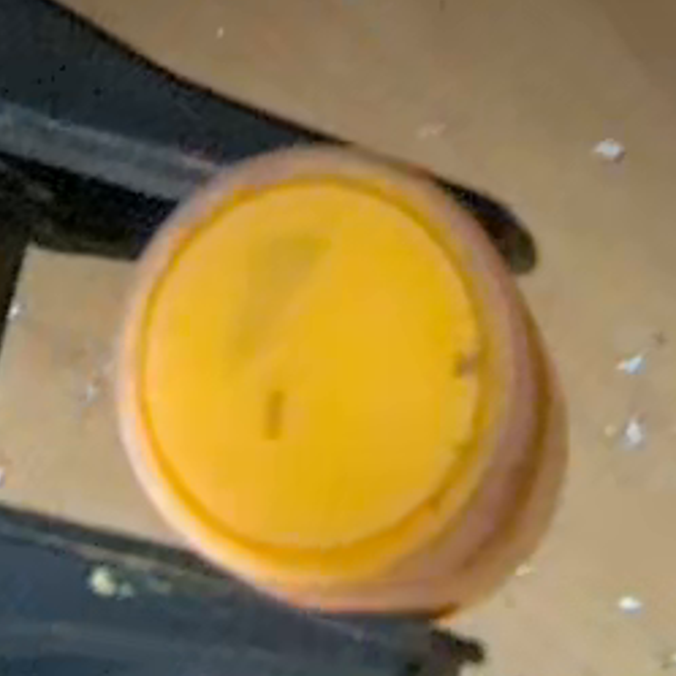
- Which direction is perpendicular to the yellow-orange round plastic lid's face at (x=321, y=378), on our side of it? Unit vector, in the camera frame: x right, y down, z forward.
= [-0.24, -0.07, -0.97]
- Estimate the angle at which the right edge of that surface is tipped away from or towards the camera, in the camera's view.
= 15° towards
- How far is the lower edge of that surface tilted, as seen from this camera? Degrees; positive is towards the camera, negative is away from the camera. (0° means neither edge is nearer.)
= 3
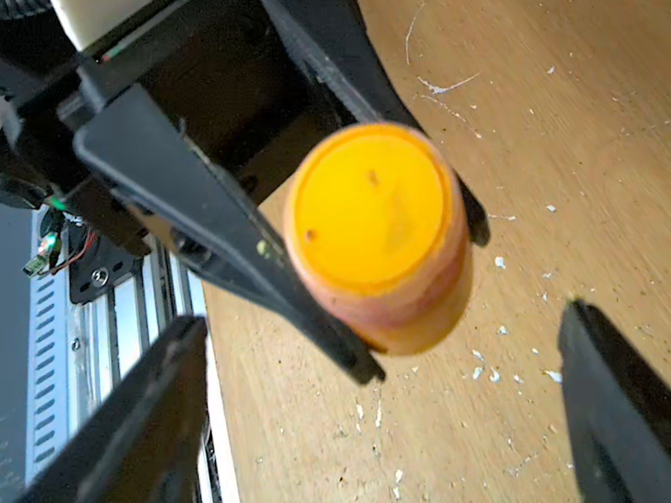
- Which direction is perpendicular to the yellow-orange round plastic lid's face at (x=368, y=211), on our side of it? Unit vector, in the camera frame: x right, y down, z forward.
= [-0.31, -0.17, -0.94]
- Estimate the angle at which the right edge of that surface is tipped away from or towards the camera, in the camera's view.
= 15° towards
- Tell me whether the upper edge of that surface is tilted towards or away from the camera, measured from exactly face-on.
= Away
